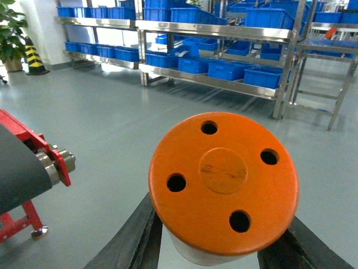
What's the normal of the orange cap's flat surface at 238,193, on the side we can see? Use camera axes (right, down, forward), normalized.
[-0.02, -0.26, -0.96]

